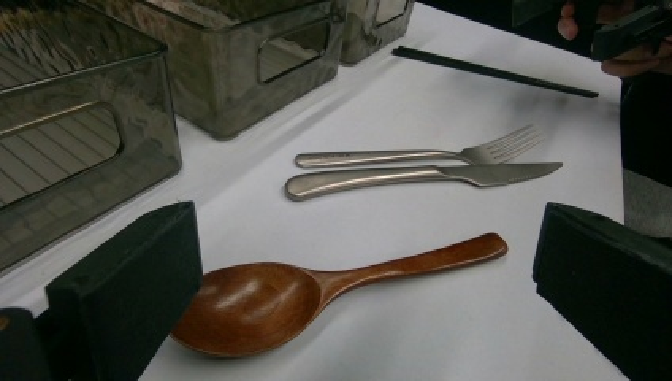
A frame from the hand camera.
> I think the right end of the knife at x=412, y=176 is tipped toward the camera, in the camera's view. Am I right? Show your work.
Ends: right x=562, y=169; left x=285, y=183
Axis, left to right (right, down, forward): x=0.96, y=-0.05, z=0.27
Result: nope
